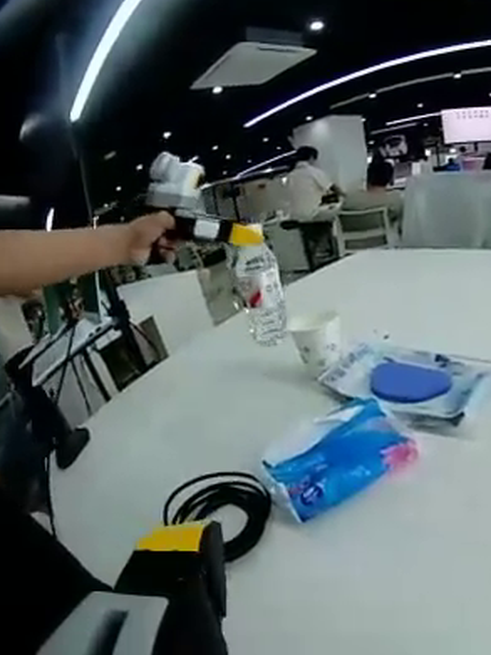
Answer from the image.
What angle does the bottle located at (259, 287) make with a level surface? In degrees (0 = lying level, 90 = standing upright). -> 90°
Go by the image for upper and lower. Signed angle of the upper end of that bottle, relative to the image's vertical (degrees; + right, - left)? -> -15
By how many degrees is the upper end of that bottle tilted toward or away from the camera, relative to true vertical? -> 0°
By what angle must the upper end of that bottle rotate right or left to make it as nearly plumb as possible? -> 0°
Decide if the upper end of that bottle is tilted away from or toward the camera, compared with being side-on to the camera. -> Toward the camera
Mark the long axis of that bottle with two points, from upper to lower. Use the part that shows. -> (244, 230) and (276, 343)
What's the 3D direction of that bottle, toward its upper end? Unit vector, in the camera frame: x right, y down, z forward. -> x=-0.32, y=-0.90, z=-0.30
